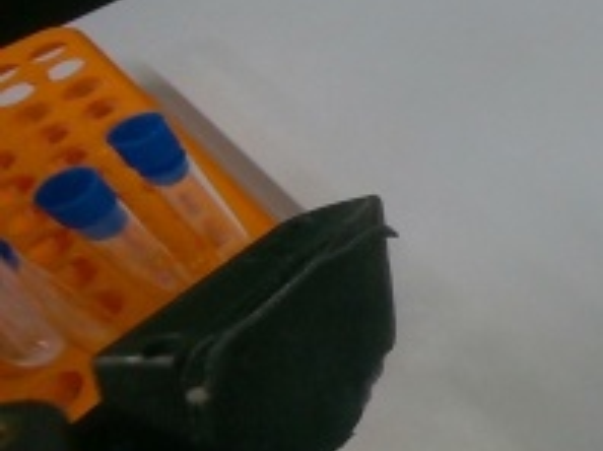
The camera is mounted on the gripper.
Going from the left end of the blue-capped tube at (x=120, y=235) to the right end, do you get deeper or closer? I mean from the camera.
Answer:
deeper
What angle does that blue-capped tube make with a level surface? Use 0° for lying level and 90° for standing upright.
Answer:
81°
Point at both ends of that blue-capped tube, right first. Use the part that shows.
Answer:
(x=180, y=289) and (x=53, y=176)
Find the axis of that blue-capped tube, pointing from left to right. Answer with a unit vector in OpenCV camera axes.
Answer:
(0.31, 0.52, 0.79)
